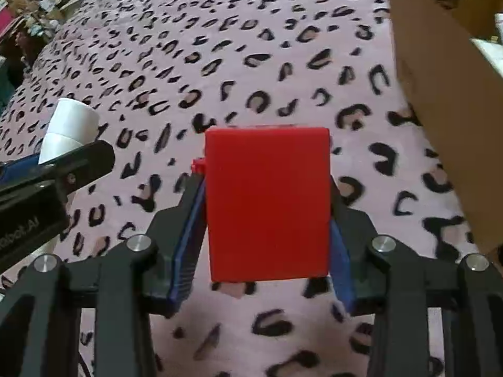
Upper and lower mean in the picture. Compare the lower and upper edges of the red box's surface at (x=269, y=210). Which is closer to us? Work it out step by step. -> Normal (right, down, forward): (-0.05, 0.13, -0.99)
Result: The upper edge
